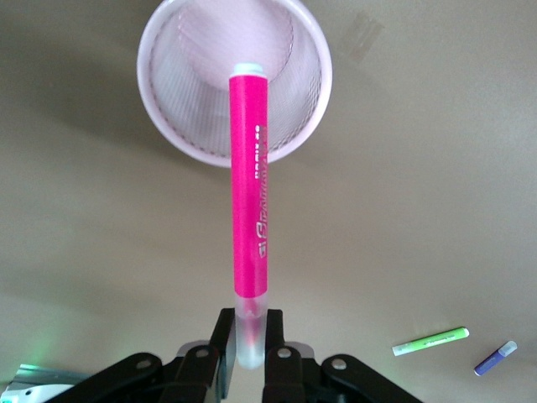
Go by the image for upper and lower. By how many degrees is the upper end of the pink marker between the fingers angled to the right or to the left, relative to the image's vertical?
0°

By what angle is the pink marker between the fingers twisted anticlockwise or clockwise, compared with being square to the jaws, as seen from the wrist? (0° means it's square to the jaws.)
2° clockwise

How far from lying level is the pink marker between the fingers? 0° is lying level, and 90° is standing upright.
26°

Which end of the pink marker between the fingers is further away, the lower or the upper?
lower

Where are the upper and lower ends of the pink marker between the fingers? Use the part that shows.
249,63 and 250,368

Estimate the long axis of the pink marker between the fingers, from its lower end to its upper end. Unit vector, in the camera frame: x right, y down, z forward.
(0.01, -0.97, -0.25)

